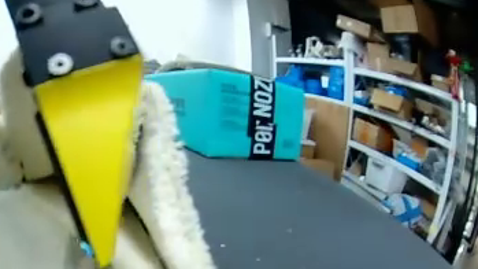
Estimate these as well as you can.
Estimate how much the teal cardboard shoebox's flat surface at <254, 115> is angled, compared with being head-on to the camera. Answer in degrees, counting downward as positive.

9

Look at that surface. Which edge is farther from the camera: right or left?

right

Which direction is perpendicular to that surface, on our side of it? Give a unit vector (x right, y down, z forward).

(0.58, 0.17, -0.80)

